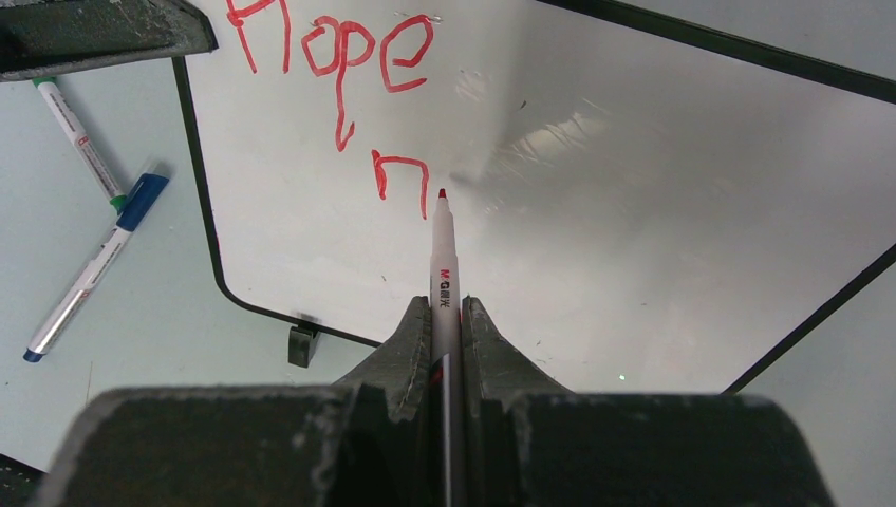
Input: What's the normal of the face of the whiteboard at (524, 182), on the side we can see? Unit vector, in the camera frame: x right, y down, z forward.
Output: x=-0.20, y=0.63, z=-0.75
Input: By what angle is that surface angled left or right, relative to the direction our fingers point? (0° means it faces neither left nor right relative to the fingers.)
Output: 11 degrees left
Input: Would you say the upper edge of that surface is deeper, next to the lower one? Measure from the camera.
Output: Nope
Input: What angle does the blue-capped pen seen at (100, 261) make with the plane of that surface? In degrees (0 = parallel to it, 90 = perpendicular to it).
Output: 43 degrees
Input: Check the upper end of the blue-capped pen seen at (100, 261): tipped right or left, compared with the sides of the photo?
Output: Right
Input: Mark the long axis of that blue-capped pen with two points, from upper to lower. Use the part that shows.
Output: (159, 174) and (30, 361)
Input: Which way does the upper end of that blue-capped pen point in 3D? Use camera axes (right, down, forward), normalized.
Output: x=0.53, y=-0.84, z=0.07
